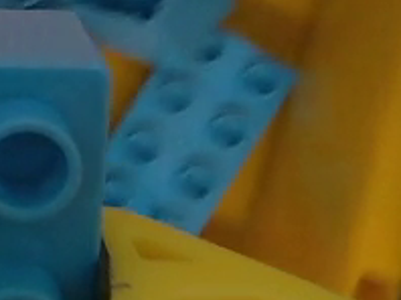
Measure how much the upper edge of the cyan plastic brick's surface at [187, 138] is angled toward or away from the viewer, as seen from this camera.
5° toward

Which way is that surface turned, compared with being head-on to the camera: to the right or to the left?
right

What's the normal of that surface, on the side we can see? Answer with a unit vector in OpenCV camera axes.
(0.16, 0.09, -0.98)

